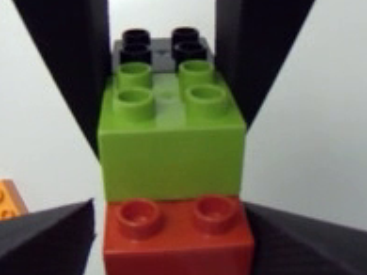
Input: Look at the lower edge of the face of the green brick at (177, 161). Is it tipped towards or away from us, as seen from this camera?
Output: away
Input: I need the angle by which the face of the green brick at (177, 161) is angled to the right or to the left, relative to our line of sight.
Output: right by 7°
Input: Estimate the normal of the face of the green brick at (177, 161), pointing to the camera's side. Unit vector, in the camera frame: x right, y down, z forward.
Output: [0.11, 0.47, -0.87]
